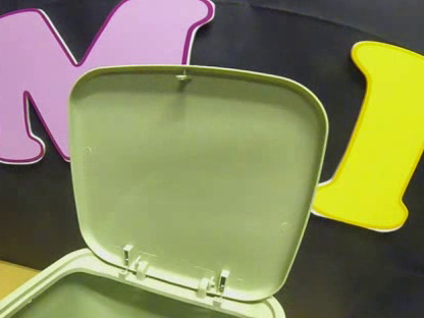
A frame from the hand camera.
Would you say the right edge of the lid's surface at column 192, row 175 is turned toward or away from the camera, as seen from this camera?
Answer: Toward.
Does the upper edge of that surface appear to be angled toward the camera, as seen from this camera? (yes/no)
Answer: Yes.
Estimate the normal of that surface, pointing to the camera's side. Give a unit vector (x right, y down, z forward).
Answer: (-0.31, 0.24, -0.92)
